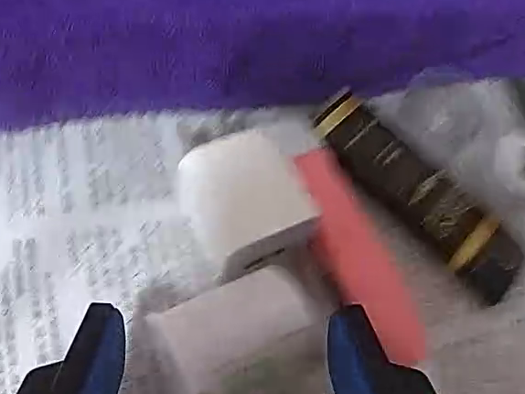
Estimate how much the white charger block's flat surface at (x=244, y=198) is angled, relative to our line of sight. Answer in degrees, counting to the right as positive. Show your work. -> Normal (right, down, forward): x=0.16, y=-0.44, z=-0.88
Result: 8
